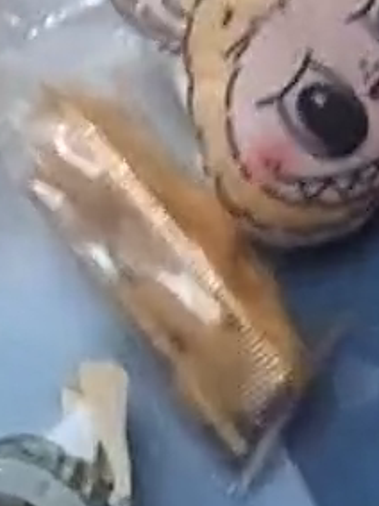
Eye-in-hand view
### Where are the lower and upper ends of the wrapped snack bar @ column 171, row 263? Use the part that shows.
column 297, row 440 and column 43, row 88

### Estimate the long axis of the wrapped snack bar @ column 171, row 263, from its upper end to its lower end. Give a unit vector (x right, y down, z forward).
(0.57, 0.78, -0.25)

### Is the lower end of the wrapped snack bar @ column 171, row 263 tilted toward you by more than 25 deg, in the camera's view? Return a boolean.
False

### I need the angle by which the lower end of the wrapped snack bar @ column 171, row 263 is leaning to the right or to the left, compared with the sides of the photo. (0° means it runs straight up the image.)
36 deg right

